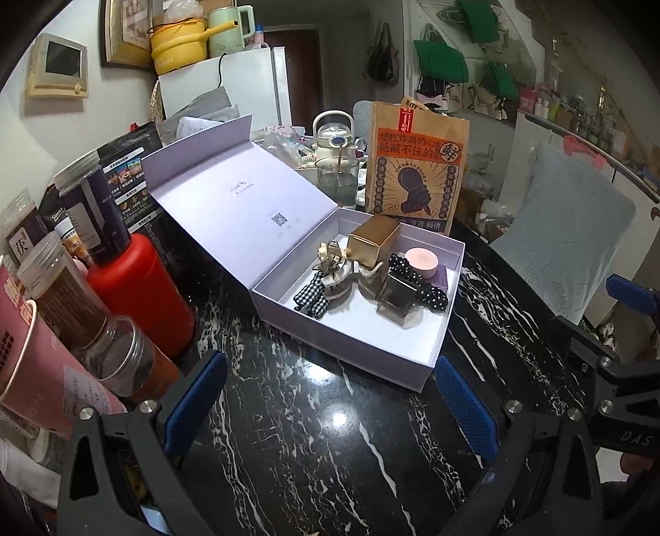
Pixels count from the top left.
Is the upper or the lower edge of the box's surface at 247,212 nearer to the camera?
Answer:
lower
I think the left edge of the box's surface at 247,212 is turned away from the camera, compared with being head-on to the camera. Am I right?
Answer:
no
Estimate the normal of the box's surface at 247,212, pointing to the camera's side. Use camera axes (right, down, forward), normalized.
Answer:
(0.40, -0.47, -0.78)
